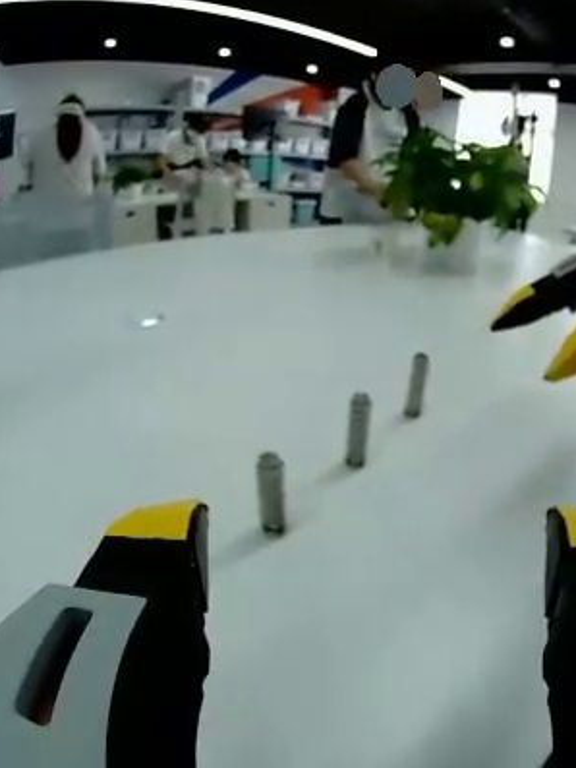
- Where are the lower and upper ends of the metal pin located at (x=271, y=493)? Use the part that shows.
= (x=274, y=533) and (x=269, y=453)
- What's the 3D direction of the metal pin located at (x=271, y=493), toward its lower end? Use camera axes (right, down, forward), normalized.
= (-0.02, 0.88, 0.47)
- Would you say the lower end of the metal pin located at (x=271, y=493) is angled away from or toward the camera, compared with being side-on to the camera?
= away
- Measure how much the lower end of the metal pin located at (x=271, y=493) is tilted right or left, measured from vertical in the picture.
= 4 degrees right
